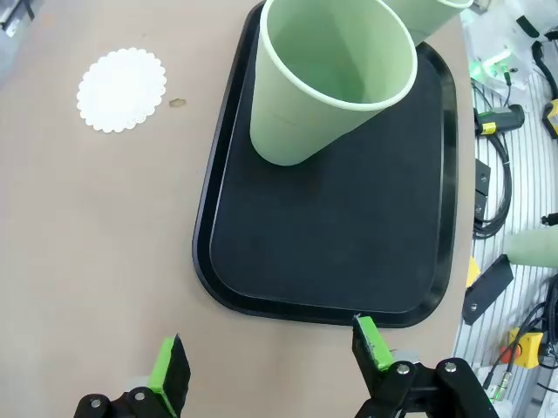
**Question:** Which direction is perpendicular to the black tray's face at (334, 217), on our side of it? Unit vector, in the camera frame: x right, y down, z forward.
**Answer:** x=0.20, y=-0.10, z=-0.97

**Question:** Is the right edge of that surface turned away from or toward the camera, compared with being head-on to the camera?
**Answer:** Away from the camera

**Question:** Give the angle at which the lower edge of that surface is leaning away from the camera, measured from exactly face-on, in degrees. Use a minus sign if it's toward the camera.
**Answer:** -5

